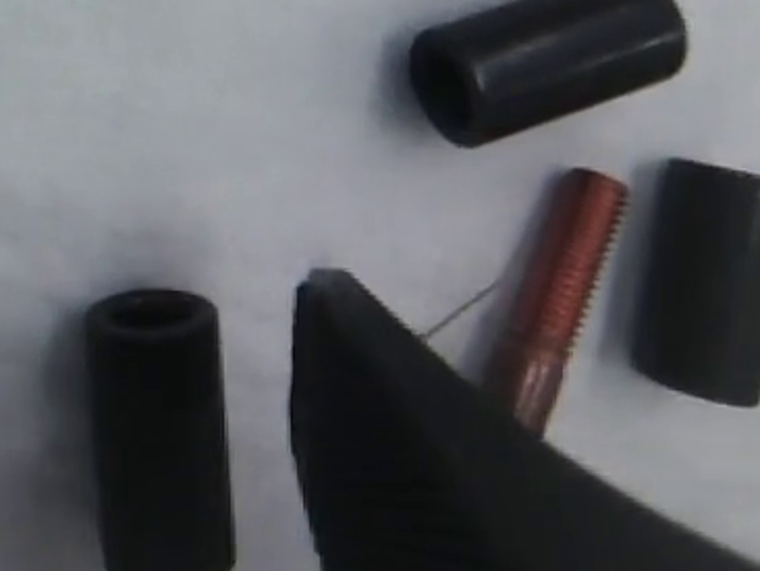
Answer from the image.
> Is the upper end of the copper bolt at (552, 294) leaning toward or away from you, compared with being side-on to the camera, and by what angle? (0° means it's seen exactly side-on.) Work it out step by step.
Ends: upper (596, 171); lower (507, 419)
Axis, lower to upper (right, down, forward): x=0.38, y=-0.92, z=0.07
Result: Away by 7 degrees
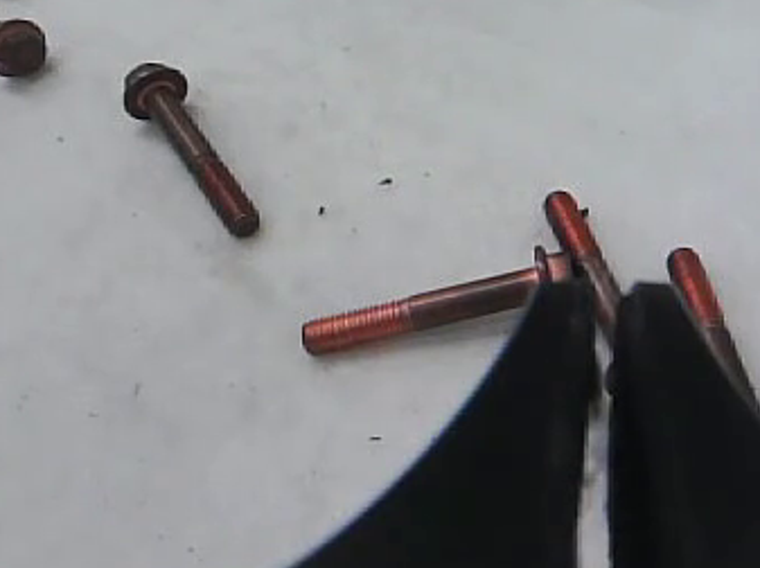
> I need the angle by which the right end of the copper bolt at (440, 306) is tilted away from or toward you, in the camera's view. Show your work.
Ends: right (572, 272); left (302, 342)
Axis, left to right (right, down, forward): x=0.97, y=-0.23, z=-0.12
Result: Toward by 5 degrees
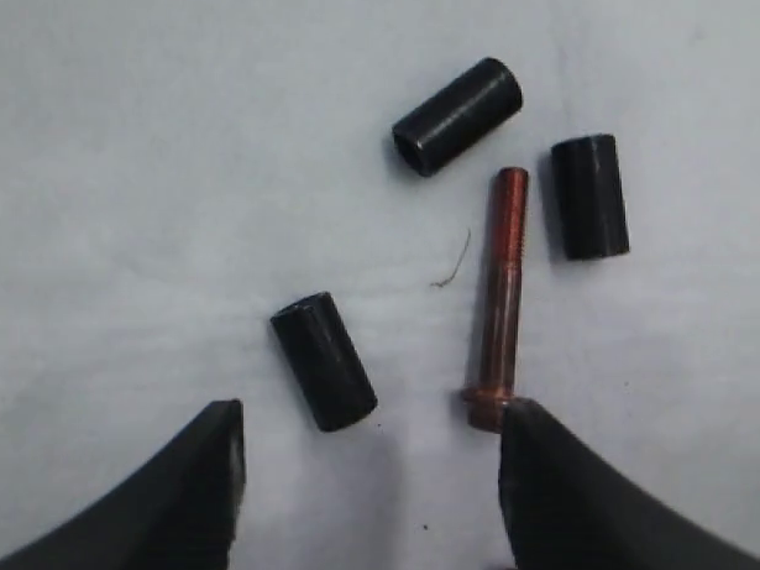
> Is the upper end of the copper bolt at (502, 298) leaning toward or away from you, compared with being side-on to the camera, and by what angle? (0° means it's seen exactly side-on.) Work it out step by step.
Ends: upper (513, 168); lower (491, 431)
Axis, lower to upper (right, down, forward): x=0.09, y=-1.00, z=0.00
Result: 0 degrees
